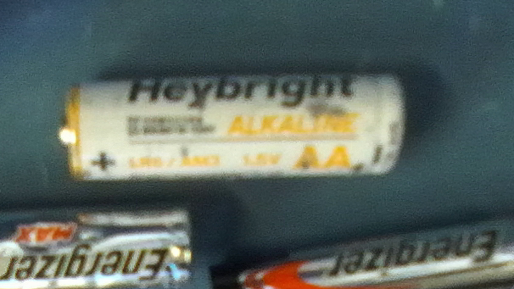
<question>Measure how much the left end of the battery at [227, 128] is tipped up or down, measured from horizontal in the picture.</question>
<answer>1 deg down</answer>
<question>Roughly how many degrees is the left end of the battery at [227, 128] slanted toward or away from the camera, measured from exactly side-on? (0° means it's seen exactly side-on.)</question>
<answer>6 deg toward</answer>
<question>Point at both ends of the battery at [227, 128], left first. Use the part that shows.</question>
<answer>[59, 132] and [404, 123]</answer>
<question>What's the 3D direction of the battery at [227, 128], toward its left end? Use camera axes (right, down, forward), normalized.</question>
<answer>(-0.99, 0.00, -0.13)</answer>
